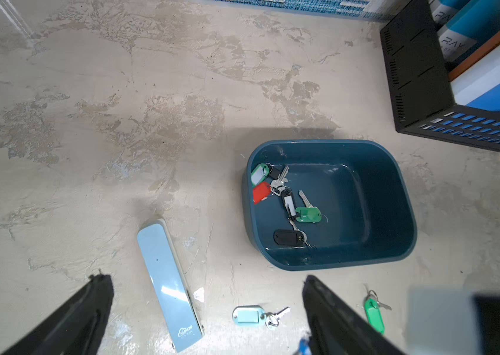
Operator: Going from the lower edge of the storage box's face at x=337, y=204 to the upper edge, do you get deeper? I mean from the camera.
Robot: Yes
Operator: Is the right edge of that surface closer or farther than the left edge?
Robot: Farther
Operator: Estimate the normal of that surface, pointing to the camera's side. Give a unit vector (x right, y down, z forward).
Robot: x=0.33, y=-0.25, z=-0.91
